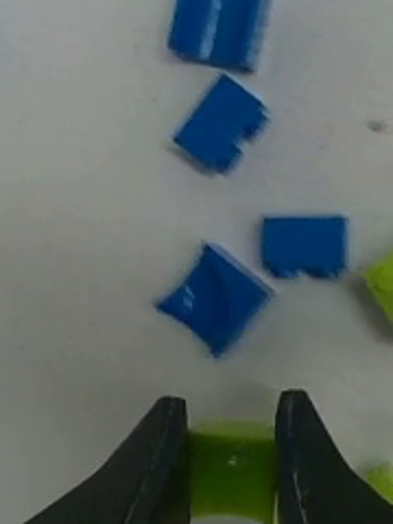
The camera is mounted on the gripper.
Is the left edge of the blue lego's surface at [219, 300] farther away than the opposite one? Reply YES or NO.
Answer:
YES
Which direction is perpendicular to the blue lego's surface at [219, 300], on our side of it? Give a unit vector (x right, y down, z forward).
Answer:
(-0.39, -0.09, -0.92)
